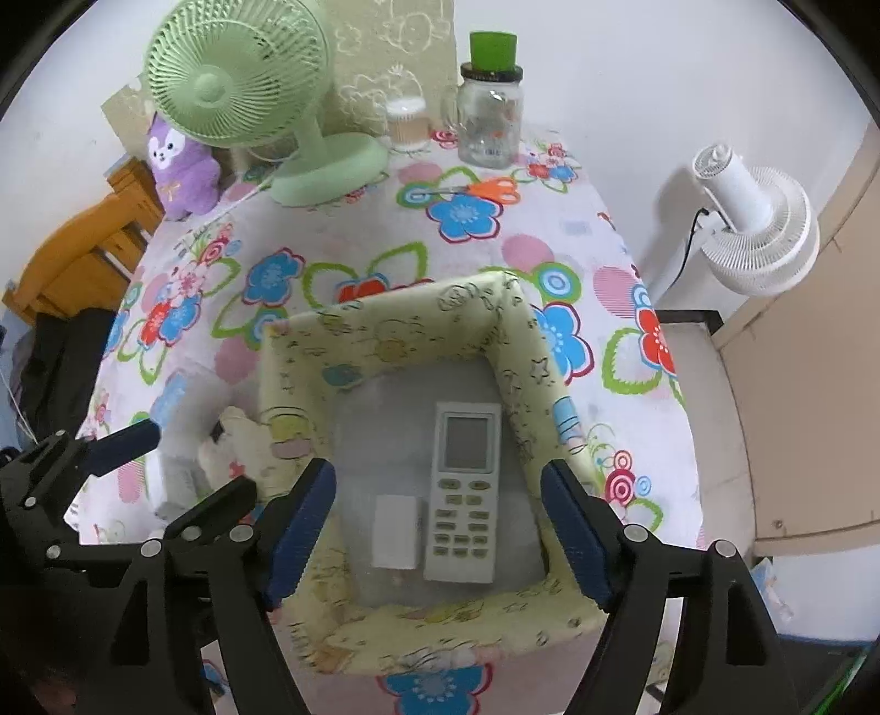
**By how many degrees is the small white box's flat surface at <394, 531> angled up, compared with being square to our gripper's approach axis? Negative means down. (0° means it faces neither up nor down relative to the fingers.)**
35

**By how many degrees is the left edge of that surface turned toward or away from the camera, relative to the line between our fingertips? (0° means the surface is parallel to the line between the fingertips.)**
1° toward

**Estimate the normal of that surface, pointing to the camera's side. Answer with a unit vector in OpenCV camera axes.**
x=0.03, y=-0.40, z=-0.91

